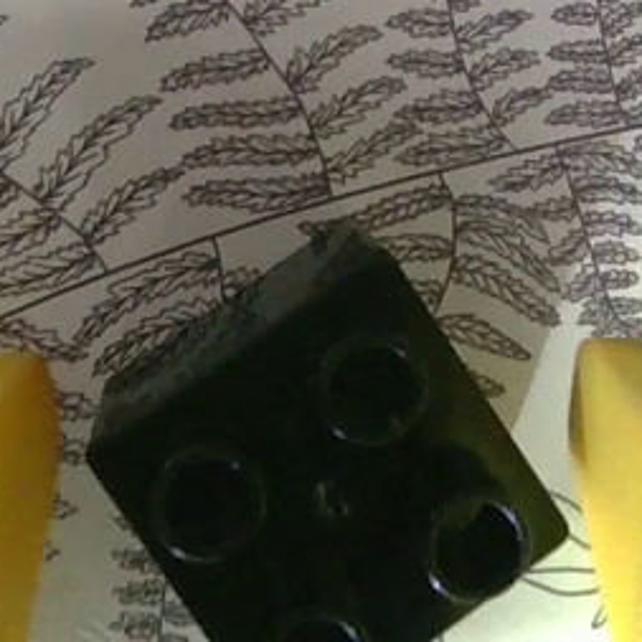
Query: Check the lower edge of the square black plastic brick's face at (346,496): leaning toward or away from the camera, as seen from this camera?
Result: Away from the camera
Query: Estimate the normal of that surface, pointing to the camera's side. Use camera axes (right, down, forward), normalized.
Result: (0.15, 0.20, -0.97)
